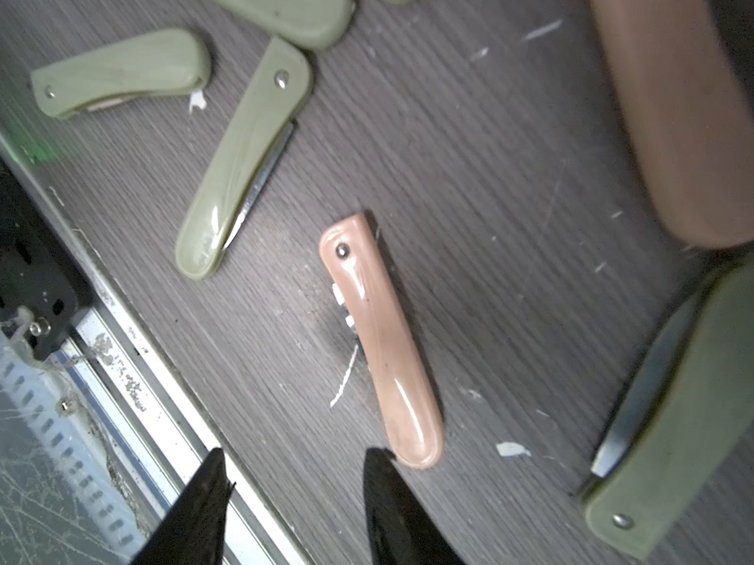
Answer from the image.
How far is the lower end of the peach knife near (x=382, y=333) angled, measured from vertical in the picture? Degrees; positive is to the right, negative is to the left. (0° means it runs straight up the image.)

21

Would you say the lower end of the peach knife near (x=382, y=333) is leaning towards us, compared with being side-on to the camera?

no

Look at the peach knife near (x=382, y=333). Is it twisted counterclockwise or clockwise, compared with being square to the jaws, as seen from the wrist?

CCW

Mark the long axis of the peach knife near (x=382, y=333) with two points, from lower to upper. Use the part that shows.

(x=433, y=465) and (x=338, y=222)

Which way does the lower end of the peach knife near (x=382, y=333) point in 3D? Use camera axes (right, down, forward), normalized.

(0.38, 0.92, 0.10)

